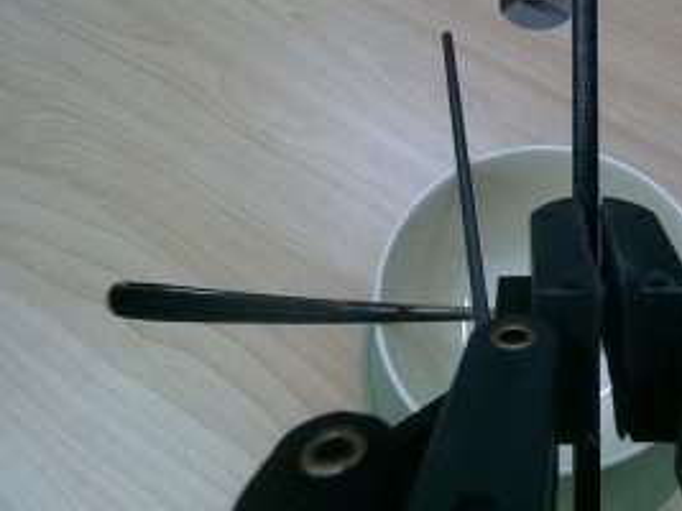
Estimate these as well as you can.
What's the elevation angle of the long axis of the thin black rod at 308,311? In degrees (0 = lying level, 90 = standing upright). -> 41 deg
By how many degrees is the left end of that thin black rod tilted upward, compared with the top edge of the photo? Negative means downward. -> 1
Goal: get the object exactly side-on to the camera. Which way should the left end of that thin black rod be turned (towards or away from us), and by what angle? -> Turn it away from us by 26 deg
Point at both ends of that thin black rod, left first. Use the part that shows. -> 106,306 and 471,315
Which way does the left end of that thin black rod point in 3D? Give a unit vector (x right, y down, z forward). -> (-0.89, -0.11, -0.45)
